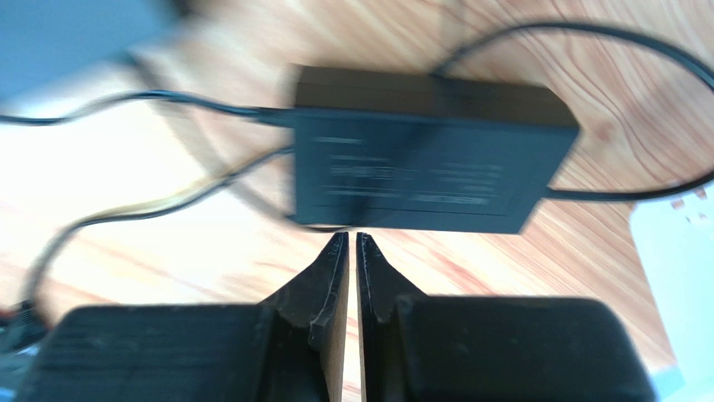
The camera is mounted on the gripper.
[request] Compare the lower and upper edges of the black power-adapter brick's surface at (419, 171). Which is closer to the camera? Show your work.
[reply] Normal (right, down, forward): x=-0.01, y=0.67, z=-0.74
Result: the upper edge
